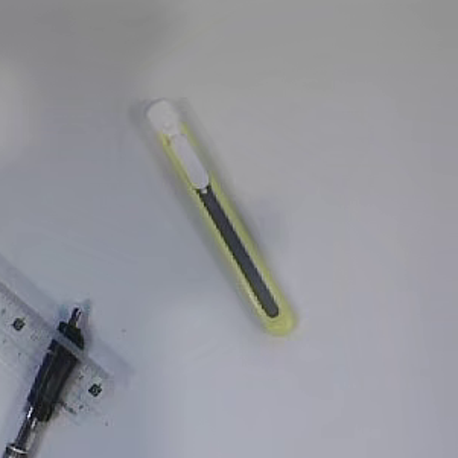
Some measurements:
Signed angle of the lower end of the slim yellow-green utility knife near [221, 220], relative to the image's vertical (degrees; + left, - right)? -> -30
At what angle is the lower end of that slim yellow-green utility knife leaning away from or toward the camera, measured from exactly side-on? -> 7° toward the camera
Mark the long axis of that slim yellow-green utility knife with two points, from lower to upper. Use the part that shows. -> [285, 334] and [154, 102]
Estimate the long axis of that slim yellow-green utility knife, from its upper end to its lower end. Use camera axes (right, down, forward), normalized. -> x=0.50, y=0.86, z=-0.10
